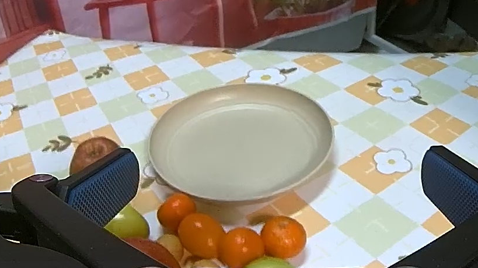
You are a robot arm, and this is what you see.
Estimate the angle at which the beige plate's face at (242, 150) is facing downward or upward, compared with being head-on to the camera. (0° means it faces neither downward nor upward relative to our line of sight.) Upward by 47 degrees
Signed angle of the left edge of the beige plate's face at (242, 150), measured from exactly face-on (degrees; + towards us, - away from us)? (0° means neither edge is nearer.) -7
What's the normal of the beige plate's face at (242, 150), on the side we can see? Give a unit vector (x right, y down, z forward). [-0.09, -0.75, -0.66]
